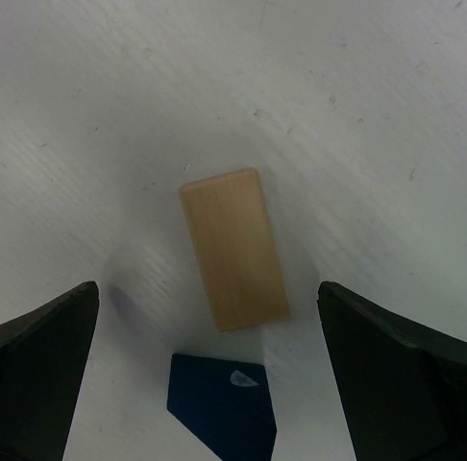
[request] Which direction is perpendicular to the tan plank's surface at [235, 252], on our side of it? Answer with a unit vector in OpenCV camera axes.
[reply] (0.01, 0.19, -0.98)
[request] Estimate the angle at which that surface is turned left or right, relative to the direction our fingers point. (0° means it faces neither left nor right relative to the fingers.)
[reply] Left by 3 deg
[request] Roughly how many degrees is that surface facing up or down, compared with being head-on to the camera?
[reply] Down by 14 deg
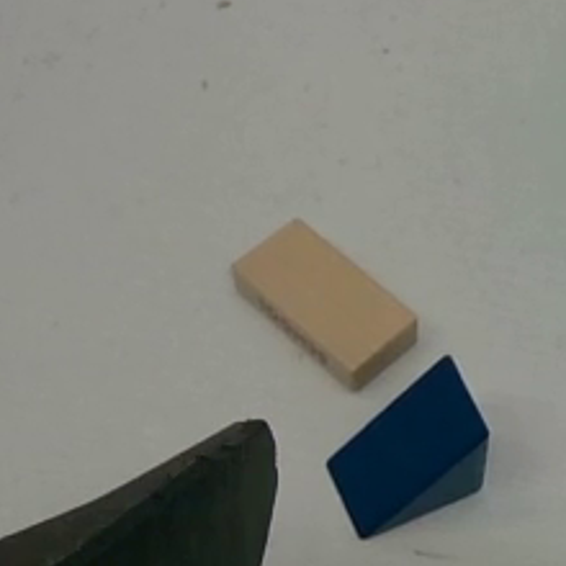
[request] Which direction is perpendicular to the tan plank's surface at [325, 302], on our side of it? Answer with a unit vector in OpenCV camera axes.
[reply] (-0.12, -0.54, -0.84)
